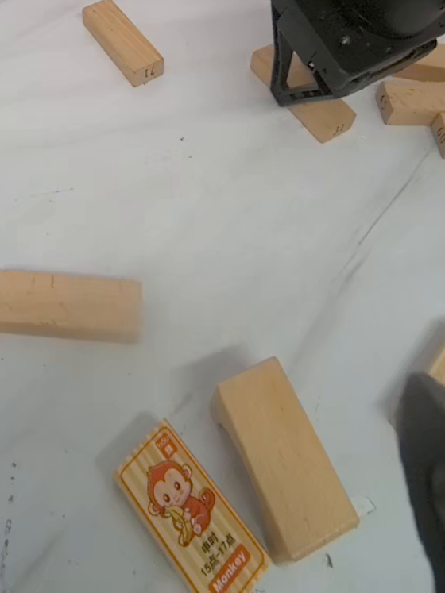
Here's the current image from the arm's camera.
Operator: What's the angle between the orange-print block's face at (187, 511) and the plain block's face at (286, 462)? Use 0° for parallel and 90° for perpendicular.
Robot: 1°
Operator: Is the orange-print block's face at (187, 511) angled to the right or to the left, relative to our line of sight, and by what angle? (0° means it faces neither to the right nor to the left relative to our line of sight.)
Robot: 4° right
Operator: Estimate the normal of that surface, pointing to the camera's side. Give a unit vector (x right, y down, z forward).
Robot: (0.12, -0.41, -0.90)
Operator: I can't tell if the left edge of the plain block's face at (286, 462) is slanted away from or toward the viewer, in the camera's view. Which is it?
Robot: Toward
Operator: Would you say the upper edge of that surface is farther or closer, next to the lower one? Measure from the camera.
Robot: Farther
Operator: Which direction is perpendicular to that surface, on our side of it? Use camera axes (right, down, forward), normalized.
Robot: (0.13, -0.42, -0.90)
